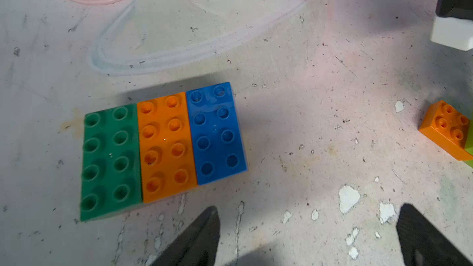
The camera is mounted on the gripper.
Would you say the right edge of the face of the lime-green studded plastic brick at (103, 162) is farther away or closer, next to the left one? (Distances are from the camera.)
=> Closer
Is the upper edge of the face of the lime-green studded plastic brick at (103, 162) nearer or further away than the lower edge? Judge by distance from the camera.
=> Further away
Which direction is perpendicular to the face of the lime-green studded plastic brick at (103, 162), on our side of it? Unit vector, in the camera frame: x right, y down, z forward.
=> [-0.13, -0.24, -0.96]
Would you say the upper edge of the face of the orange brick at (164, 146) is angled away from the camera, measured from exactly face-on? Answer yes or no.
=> Yes
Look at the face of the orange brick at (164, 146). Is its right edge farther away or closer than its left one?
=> Closer
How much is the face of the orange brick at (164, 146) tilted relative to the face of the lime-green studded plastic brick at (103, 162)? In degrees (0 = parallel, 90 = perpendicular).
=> 3°
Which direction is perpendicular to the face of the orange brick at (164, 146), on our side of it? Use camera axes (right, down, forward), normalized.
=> [-0.15, -0.19, -0.97]
